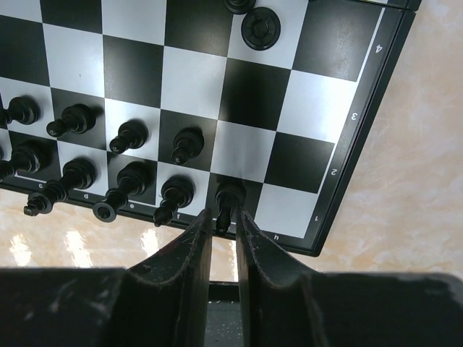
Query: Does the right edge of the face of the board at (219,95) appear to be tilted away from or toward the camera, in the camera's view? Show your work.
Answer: Normal (right, down, forward): (-0.12, 0.43, -0.89)
Result: Toward the camera
